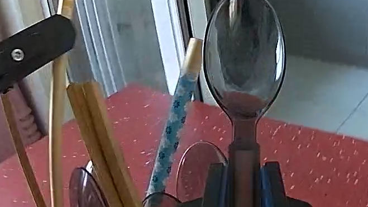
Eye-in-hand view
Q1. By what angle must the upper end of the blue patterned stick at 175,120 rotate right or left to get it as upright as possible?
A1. Turn it left by 30°.

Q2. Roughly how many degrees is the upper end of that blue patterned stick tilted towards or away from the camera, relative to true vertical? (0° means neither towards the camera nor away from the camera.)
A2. Away by 16°.

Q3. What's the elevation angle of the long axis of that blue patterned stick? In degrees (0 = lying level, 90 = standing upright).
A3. 57°.

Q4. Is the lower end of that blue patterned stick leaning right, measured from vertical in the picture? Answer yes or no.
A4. No.

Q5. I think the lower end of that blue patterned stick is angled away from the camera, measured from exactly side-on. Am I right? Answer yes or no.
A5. Yes.

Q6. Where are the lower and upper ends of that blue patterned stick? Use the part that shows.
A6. 152,200 and 200,40

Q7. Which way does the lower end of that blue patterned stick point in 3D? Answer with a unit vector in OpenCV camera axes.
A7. [-0.30, 0.95, 0.13]

